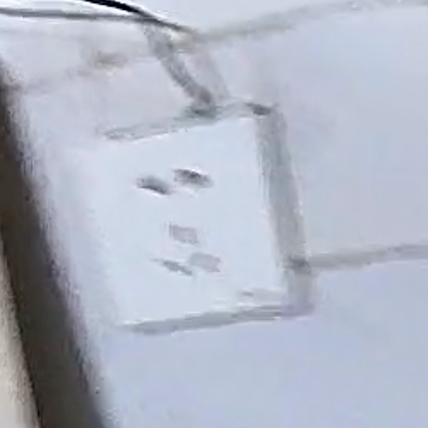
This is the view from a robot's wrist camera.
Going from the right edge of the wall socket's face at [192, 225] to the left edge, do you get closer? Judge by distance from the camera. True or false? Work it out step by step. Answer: Normal (right, down, forward): [-0.41, 0.24, -0.88]
Result: false
